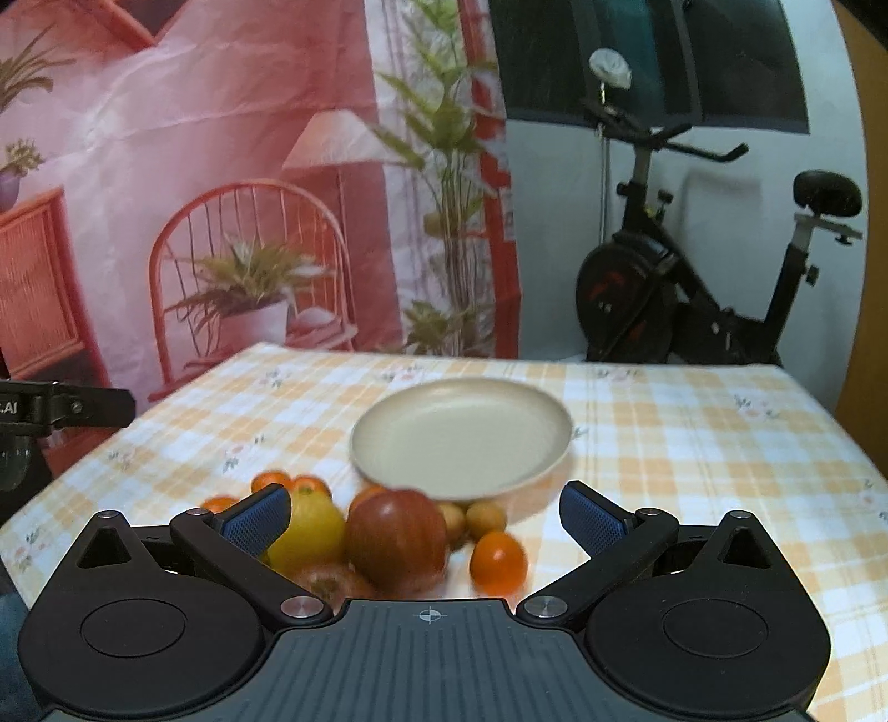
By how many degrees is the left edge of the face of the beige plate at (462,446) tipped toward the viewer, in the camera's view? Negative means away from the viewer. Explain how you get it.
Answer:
Normal (right, down, forward): x=-0.08, y=-0.90, z=-0.42
Result: -5
